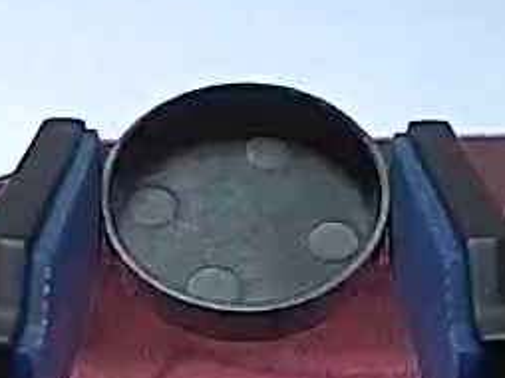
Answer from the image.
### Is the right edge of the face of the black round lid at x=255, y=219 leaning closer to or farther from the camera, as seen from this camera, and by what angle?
1° closer

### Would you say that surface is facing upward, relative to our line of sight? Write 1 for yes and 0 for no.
1

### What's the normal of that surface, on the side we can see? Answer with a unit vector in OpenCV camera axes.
(-0.02, -0.62, -0.78)

